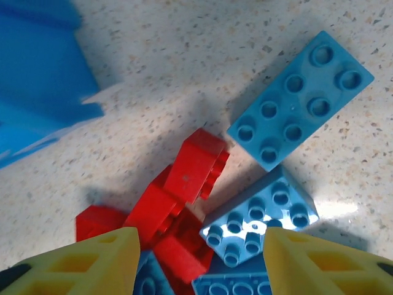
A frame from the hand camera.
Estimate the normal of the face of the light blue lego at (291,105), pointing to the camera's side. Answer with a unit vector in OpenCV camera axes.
(-0.28, 0.27, -0.92)

